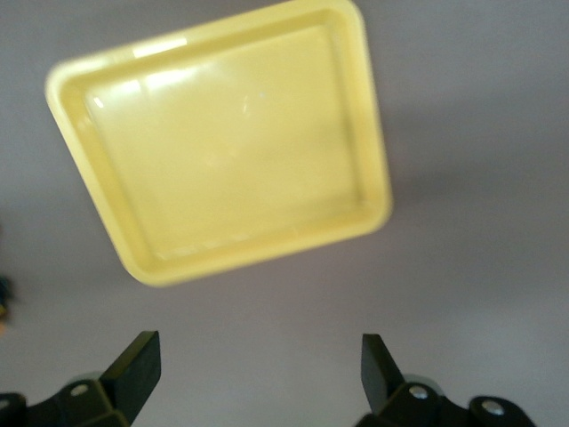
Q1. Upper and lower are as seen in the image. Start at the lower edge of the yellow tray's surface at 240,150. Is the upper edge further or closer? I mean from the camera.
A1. Closer

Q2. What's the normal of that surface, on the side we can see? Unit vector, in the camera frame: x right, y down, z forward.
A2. x=0.05, y=0.33, z=-0.94

